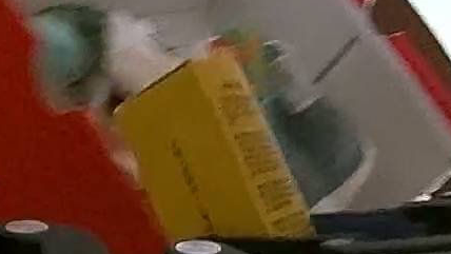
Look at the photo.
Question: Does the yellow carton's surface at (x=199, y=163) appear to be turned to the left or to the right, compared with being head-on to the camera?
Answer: left

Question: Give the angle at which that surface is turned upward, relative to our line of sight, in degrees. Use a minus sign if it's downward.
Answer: -3

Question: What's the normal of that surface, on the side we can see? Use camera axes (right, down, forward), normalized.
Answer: x=-0.45, y=0.01, z=-0.89

